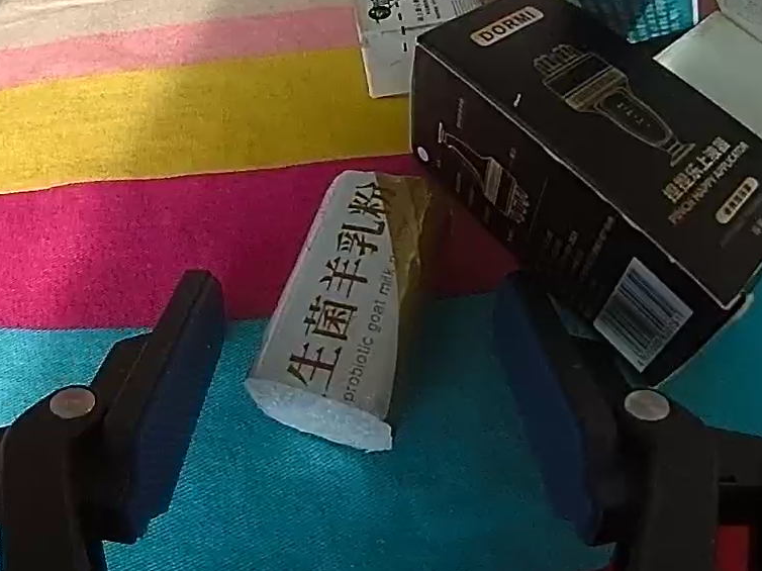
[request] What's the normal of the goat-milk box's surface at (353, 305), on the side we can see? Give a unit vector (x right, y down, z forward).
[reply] (-0.03, -0.40, -0.92)
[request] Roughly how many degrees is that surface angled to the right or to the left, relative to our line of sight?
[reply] 4° to the left
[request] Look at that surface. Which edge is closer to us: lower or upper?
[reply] The lower edge
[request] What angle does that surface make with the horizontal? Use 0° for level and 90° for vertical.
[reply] 6°
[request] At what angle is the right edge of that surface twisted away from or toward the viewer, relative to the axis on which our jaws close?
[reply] 4° toward the viewer
